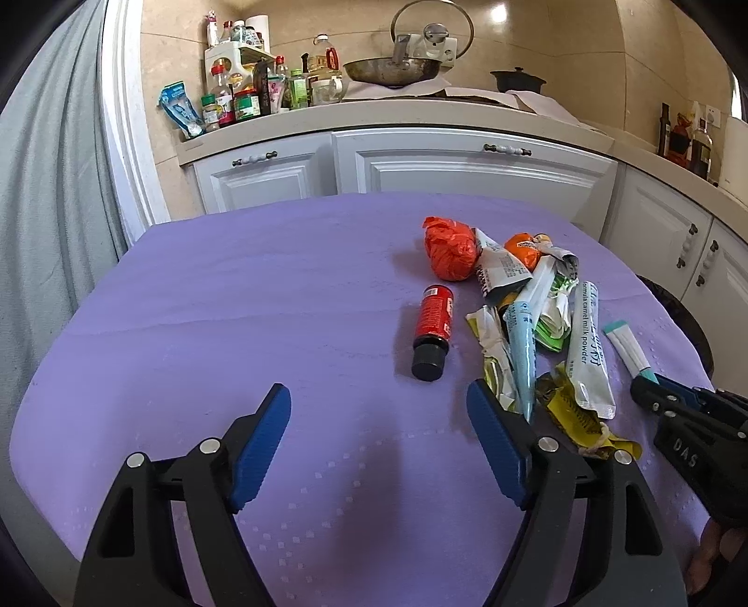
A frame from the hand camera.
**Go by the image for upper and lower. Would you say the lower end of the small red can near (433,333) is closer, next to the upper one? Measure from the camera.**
Yep

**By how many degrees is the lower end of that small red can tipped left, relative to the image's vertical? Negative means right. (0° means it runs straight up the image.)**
9

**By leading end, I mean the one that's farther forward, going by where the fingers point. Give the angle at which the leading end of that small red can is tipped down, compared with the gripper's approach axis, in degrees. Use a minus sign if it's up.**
-35

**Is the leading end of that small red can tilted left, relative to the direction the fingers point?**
Nope

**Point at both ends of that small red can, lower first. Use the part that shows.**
(424,380) and (440,285)

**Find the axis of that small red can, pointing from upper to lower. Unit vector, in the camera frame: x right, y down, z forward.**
[-0.26, 0.72, -0.64]

